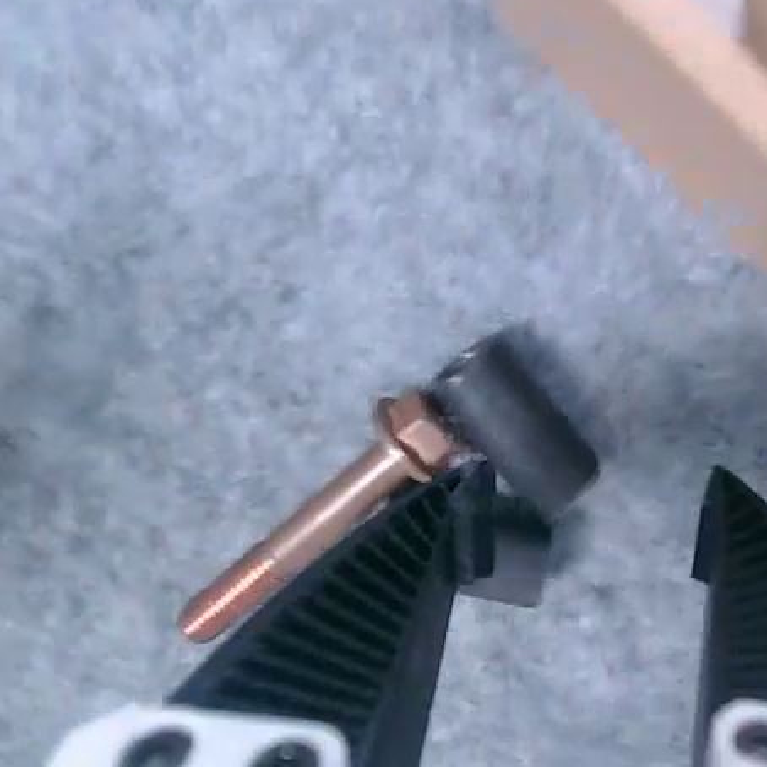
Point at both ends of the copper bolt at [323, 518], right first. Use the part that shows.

[442, 417] and [185, 635]

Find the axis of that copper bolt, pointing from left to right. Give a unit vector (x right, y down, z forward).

x=0.68, y=-0.61, z=-0.40

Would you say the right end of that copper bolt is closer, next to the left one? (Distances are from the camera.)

Yep

